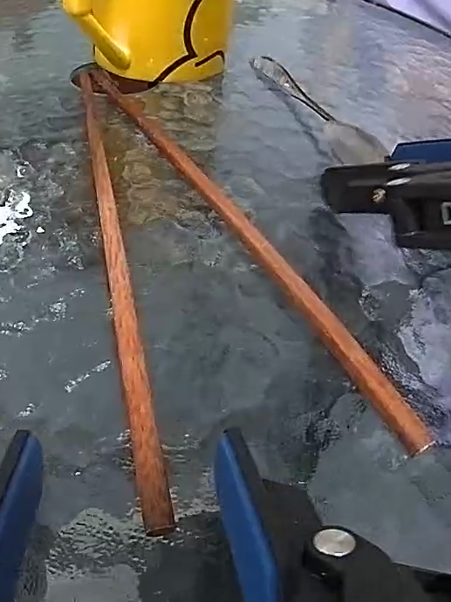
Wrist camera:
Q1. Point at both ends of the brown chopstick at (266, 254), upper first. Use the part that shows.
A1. (92, 71) and (424, 450)

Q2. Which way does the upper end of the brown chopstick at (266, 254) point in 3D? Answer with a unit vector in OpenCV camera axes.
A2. (-0.51, -0.68, 0.53)

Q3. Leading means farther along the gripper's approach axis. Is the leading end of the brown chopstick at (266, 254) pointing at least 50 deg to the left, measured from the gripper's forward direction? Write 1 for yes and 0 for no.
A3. 0

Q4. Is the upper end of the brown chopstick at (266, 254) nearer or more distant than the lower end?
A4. More distant.

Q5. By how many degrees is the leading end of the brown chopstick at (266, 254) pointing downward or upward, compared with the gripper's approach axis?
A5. 33 deg up.

